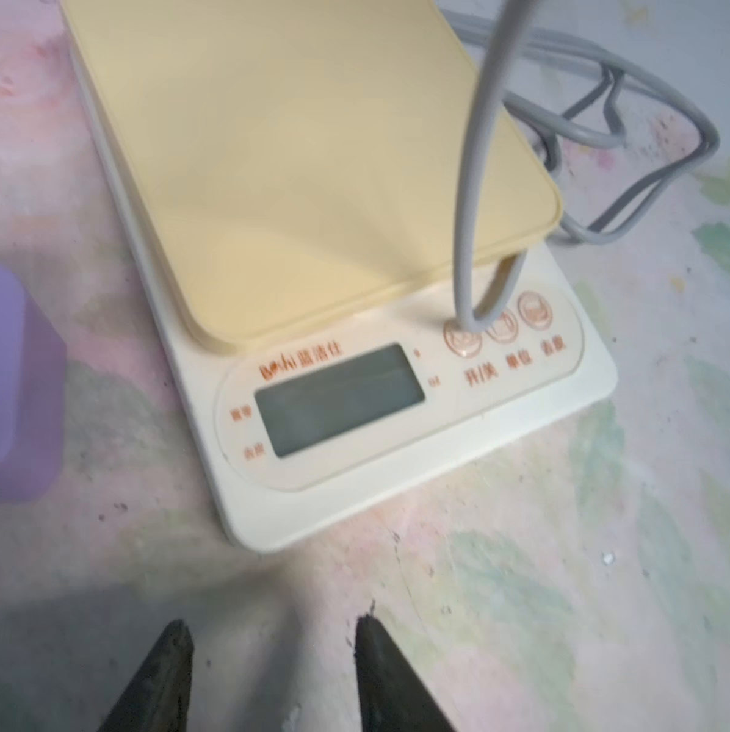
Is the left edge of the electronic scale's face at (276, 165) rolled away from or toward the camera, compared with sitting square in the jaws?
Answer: toward
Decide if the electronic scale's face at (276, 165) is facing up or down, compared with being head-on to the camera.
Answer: up
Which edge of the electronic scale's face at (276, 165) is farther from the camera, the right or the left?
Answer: the right edge
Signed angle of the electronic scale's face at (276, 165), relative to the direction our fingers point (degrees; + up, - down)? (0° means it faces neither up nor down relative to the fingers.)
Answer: 44
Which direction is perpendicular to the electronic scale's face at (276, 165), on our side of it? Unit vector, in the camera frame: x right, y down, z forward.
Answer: (0.37, -0.35, -0.86)
